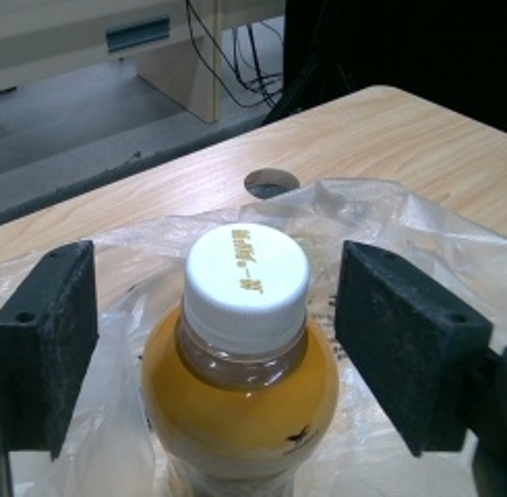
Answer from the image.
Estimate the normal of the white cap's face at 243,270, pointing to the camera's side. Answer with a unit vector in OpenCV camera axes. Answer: (0.08, -0.71, -0.70)
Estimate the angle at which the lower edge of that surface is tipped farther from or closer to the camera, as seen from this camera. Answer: Closer by 42°.
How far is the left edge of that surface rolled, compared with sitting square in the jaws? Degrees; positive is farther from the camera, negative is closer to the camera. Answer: 3
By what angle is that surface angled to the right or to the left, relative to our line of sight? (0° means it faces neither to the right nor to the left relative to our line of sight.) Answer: Right by 5°.
